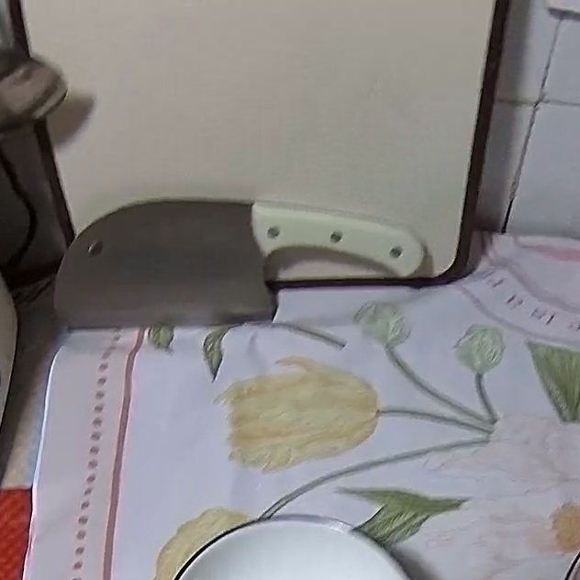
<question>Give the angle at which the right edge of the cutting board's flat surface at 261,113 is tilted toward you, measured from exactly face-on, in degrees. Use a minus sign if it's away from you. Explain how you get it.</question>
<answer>Normal (right, down, forward): x=-0.04, y=0.61, z=-0.79
Result: 6</answer>
